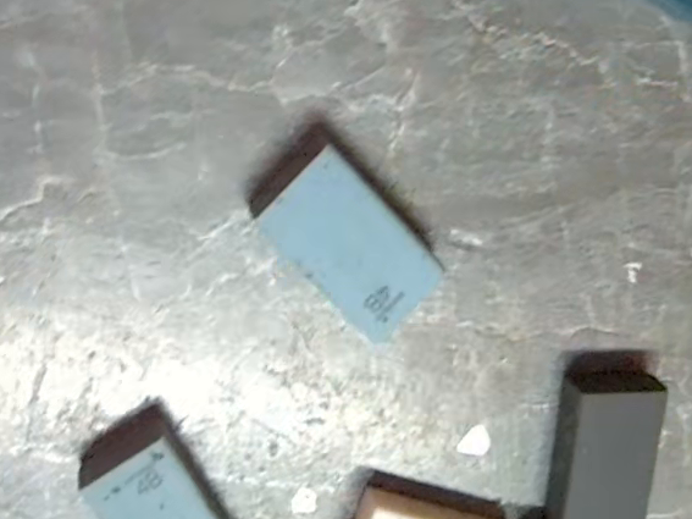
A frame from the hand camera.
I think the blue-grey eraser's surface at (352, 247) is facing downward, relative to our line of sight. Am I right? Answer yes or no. Yes
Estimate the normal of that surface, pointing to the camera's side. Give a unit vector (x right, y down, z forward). (0.26, 0.38, -0.89)
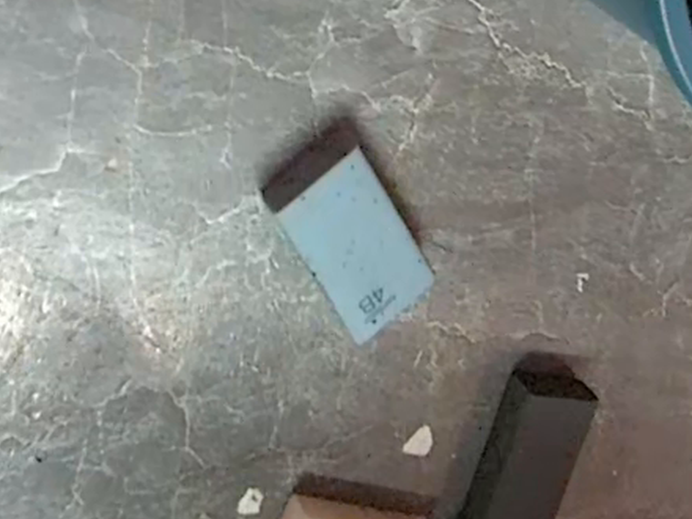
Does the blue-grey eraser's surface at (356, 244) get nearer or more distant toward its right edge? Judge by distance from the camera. More distant
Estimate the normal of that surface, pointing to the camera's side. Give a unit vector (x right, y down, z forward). (0.43, 0.50, -0.75)
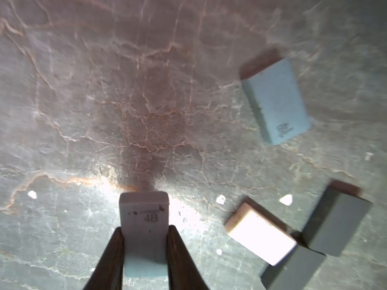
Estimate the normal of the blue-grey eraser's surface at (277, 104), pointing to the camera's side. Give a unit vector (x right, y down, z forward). (0.23, 0.25, -0.94)
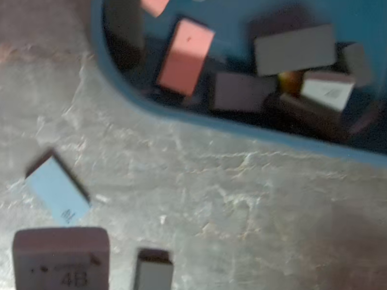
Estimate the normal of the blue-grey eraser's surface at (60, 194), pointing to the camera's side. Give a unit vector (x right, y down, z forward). (0.42, 0.08, -0.90)
